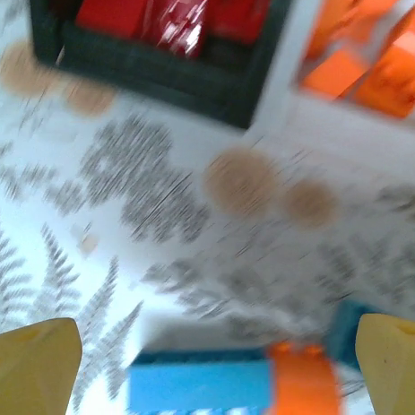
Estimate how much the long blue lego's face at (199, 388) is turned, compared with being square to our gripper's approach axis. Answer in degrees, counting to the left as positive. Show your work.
Normal (right, down, forward): x=0.04, y=-0.22, z=-0.98
Fingers: x=0.01, y=-0.44, z=0.90
Result: -4
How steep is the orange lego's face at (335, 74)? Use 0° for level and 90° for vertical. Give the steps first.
Normal (right, down, forward): x=0.04, y=-0.08, z=-1.00
Up: x=0.03, y=-0.20, z=-0.98
Result: 7°
